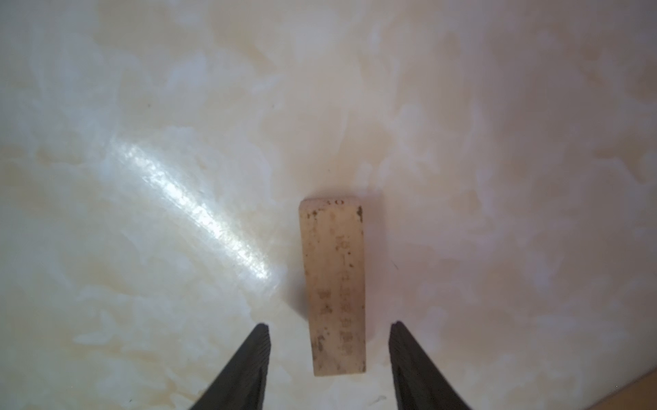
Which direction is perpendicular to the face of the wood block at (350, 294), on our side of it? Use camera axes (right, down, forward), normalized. [0.04, 0.26, -0.97]
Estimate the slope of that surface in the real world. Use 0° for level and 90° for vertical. 1 deg
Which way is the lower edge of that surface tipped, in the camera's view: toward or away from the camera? away
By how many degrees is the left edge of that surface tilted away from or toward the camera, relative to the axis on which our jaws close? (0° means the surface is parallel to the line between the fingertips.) 2 deg toward
